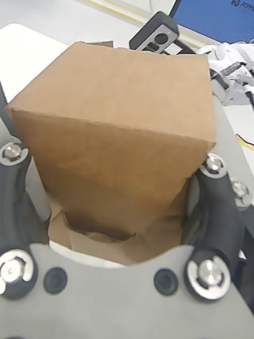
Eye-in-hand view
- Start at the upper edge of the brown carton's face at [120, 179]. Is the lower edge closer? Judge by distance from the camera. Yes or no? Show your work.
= Normal (right, down, forward): (-0.18, 0.72, -0.67)
Result: no
